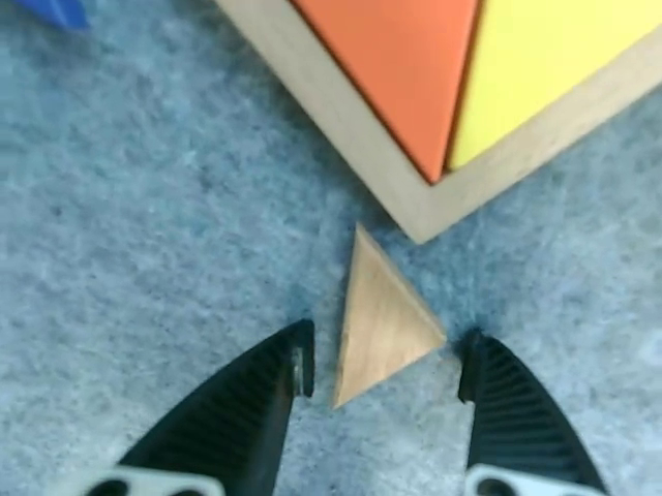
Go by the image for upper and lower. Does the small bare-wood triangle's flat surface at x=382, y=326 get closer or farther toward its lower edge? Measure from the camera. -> farther
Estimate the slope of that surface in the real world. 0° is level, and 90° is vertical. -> 2°
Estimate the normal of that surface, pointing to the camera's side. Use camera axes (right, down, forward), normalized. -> [-0.02, 0.41, -0.91]
